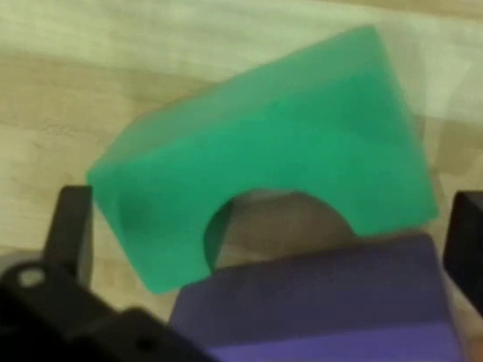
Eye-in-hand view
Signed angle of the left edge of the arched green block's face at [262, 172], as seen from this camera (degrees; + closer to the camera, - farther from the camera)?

-8

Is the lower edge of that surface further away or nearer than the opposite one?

further away

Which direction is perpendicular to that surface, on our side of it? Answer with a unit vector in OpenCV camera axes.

[-0.16, 0.43, -0.89]

